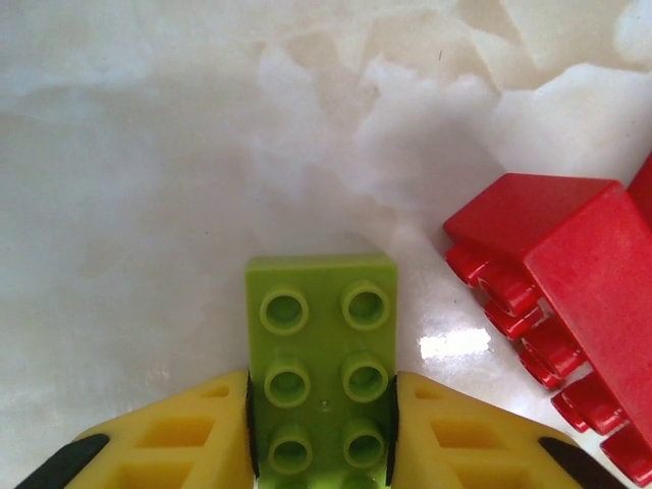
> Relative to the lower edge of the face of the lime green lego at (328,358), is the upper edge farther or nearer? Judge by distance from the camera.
nearer
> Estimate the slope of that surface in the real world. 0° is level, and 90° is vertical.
2°
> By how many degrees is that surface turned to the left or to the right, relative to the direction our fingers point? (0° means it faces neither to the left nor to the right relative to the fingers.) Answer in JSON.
{"direction": "right", "degrees": 5}
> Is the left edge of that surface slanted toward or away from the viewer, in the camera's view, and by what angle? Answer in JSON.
{"direction": "toward", "degrees": 6}
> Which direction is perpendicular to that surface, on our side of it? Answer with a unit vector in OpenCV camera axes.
(0.09, 0.18, -0.98)
